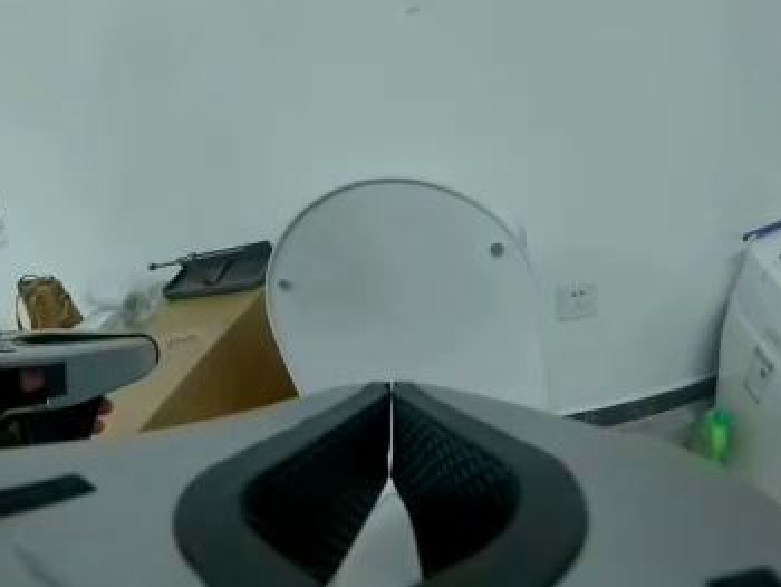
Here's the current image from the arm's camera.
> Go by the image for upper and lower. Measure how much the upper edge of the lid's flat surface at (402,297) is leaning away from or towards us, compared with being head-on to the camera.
27 deg towards
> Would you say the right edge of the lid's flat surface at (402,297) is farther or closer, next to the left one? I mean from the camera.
closer
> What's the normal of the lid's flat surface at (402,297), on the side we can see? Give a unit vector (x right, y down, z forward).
(-0.17, 0.44, -0.88)
